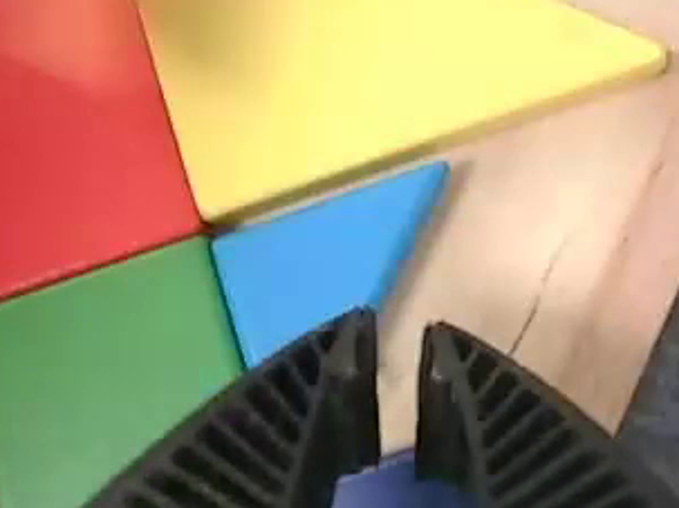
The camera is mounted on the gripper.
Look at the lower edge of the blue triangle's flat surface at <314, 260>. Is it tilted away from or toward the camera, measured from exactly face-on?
toward

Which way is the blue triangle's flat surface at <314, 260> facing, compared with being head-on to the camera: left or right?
left

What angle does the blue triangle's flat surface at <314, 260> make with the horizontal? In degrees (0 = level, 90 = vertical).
3 deg

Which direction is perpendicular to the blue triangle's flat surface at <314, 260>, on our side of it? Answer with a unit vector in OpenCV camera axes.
x=-0.19, y=-0.18, z=-0.97

